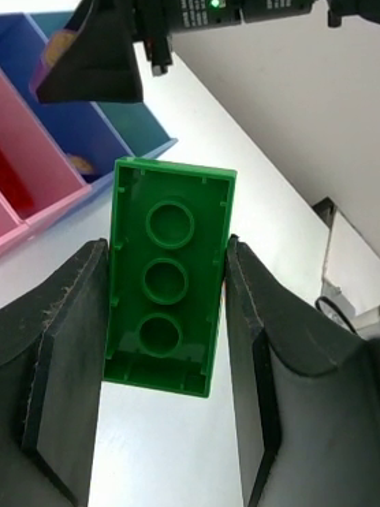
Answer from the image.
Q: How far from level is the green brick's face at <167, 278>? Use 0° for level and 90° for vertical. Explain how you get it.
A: Normal (right, down, forward): [-0.10, 0.32, -0.94]
Up: [0.68, -0.46, -0.57]
Result: 71 degrees
